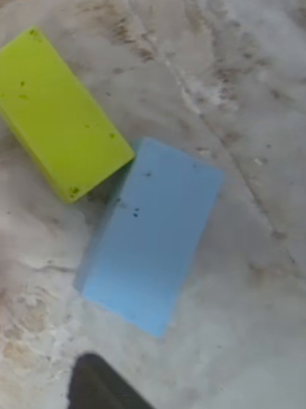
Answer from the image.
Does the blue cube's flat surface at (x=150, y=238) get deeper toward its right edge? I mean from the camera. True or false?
true
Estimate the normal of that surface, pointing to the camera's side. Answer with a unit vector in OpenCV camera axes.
(0.33, 0.00, -0.94)
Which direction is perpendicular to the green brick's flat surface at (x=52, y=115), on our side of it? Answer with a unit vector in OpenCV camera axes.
(0.35, 0.01, -0.94)
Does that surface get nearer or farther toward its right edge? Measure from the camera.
farther
